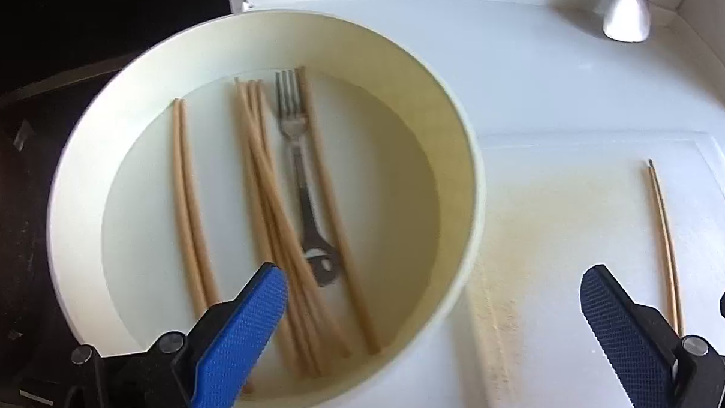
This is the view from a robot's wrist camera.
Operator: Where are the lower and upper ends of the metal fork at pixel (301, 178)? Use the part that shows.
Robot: (325, 285) and (285, 70)
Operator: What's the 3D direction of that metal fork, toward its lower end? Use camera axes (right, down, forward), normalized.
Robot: [0.25, 0.87, -0.43]
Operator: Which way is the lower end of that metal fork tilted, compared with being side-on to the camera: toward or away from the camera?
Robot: Toward
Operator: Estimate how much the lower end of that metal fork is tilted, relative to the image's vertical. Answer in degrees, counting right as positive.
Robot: 10
